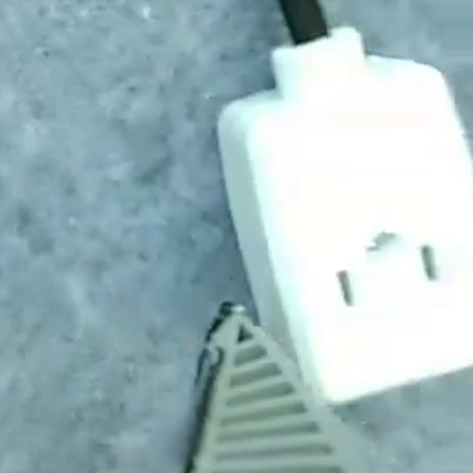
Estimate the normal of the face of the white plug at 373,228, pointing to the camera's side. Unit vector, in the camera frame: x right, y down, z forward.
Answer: x=0.27, y=0.17, z=-0.95
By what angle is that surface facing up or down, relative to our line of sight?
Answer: 10° down
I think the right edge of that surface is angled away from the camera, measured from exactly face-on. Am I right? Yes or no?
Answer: yes
